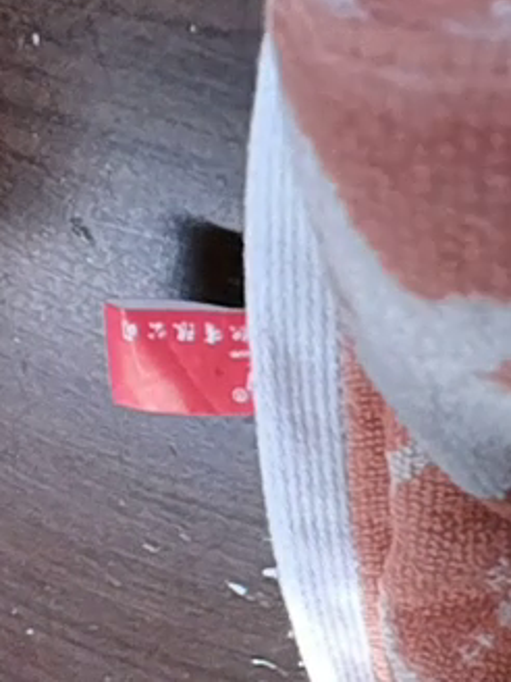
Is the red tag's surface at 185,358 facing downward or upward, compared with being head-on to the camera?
downward
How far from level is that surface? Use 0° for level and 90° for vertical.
17 deg
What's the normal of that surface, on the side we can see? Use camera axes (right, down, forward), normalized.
(0.04, 0.37, -0.93)
